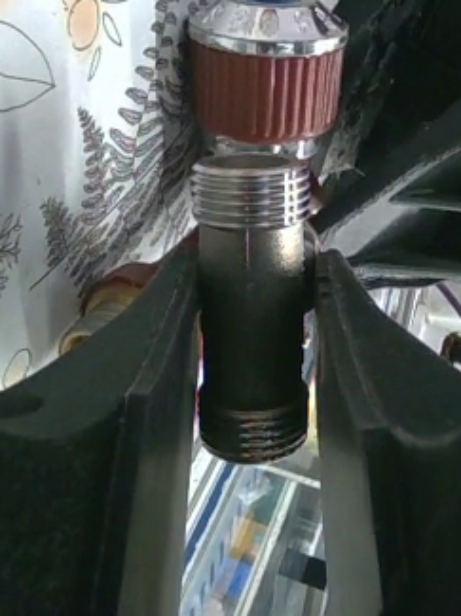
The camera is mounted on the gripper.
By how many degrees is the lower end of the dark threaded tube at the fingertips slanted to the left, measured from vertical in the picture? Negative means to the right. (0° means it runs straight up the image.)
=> -2
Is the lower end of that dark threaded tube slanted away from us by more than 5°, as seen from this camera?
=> Yes.
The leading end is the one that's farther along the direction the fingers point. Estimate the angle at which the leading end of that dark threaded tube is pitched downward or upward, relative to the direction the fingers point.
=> Up by 46°.
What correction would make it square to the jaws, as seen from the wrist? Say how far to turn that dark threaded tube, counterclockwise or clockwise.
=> Turn it CW by 3°.
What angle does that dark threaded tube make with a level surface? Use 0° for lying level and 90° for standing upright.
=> 12°.
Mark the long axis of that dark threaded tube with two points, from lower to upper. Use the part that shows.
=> (257, 463) and (246, 154)
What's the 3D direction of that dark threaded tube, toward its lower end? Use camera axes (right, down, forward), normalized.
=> [0.04, 0.96, 0.28]
